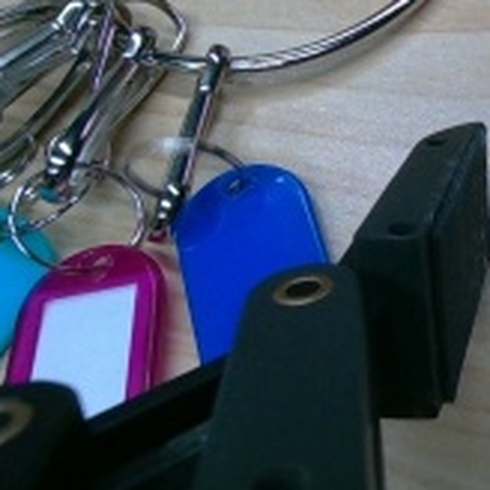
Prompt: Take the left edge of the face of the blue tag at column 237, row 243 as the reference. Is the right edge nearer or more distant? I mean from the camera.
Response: Nearer

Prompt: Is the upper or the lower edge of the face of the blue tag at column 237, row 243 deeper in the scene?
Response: Upper

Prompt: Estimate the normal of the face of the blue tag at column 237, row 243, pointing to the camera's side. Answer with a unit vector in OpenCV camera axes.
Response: x=-0.39, y=-0.42, z=-0.82

